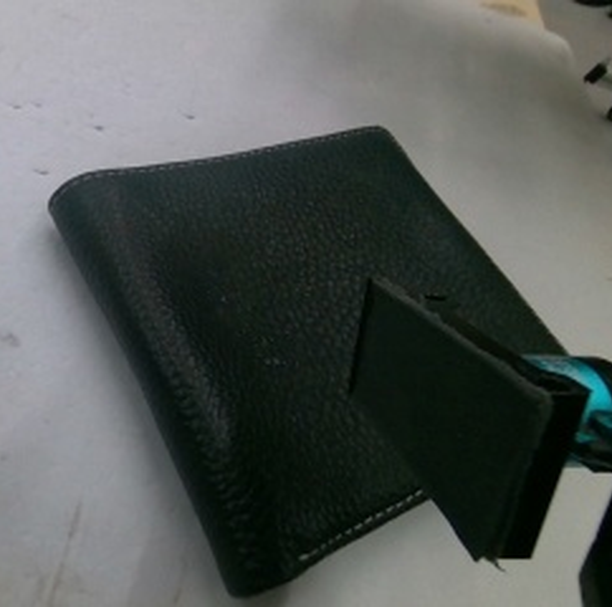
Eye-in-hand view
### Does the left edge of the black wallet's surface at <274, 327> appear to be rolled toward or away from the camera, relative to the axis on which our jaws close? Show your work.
Normal (right, down, forward): [0.48, -0.49, -0.73]
Line between the fingertips: [0.94, 0.00, 0.35]
Result: toward

